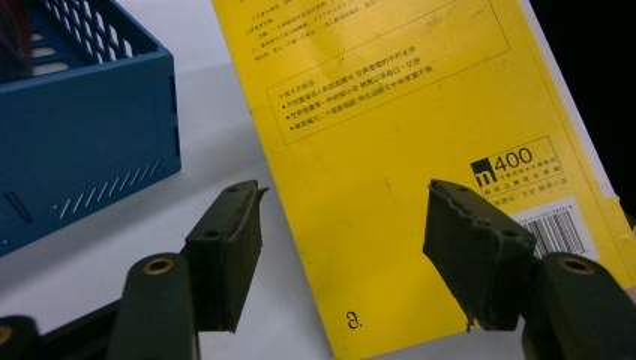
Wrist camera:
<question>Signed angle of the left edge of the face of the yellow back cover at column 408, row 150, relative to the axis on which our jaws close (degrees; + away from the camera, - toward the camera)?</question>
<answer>13</answer>
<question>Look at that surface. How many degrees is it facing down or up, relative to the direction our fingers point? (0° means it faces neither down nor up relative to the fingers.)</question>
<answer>20 degrees up</answer>
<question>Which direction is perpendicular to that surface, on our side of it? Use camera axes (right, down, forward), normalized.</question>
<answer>(-0.23, -0.04, -0.97)</answer>
